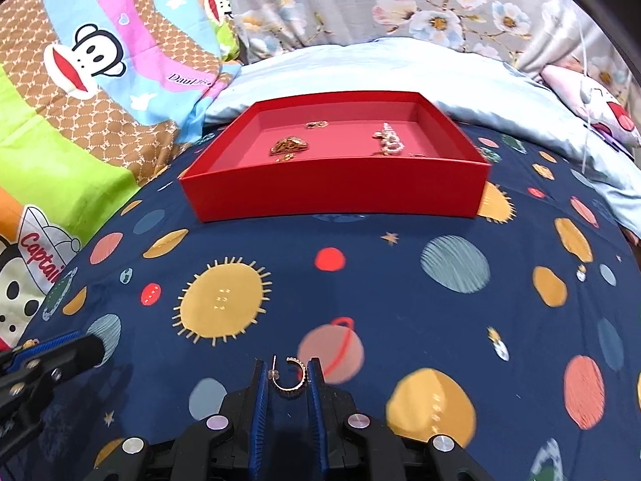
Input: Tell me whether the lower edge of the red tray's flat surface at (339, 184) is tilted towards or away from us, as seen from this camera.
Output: Away.
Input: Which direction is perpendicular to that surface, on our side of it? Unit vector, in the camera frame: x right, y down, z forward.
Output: x=-0.09, y=0.71, z=-0.70
